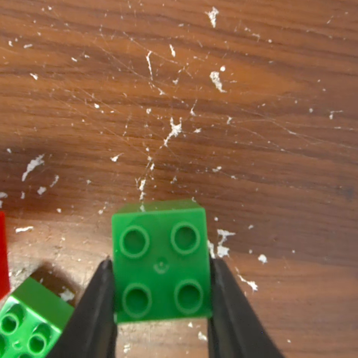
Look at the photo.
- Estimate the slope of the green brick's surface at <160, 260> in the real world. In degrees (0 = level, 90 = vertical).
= 3 degrees
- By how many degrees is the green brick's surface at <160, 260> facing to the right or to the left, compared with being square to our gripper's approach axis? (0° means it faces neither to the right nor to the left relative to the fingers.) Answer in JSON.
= {"direction": "none", "degrees": 0}
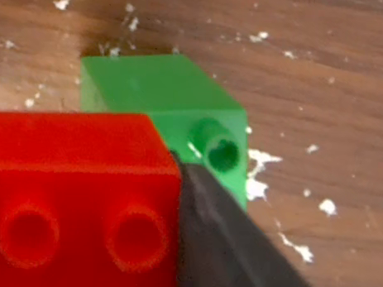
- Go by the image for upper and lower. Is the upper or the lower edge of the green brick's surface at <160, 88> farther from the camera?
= upper
